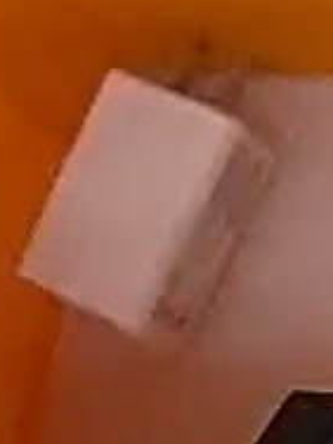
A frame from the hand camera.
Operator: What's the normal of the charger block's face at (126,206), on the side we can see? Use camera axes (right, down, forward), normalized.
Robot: (-0.45, -0.25, -0.86)
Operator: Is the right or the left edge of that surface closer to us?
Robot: the right edge
